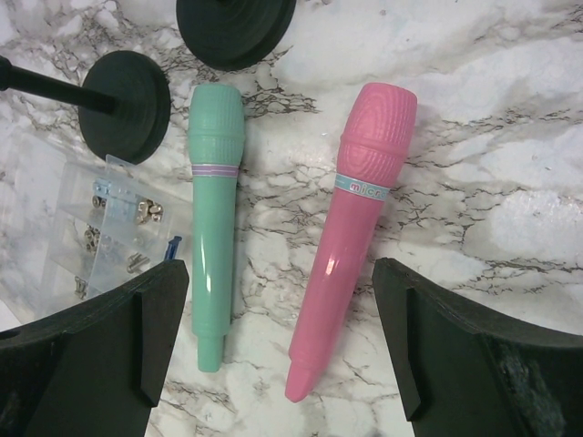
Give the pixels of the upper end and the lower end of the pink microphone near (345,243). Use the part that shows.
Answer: (392,85) and (296,403)
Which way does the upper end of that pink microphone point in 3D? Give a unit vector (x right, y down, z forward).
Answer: [0.24, -0.94, -0.23]
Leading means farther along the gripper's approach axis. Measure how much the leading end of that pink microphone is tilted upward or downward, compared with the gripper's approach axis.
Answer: upward by 54°
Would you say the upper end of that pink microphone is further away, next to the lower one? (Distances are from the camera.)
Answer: no
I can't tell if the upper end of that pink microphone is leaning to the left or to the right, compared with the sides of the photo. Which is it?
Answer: to the right
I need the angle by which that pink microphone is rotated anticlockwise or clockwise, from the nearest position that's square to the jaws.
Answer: clockwise by 18°
